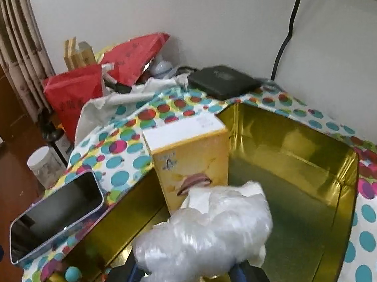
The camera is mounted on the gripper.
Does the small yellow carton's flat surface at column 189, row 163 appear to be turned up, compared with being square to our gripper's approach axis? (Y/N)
N
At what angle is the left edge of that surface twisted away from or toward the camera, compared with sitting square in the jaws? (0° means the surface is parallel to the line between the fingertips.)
18 degrees toward
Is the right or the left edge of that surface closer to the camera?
left
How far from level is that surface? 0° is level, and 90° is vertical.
85 degrees
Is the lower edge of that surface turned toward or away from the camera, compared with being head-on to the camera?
away
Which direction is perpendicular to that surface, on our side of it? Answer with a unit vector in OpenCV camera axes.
(0.32, 0.51, -0.80)
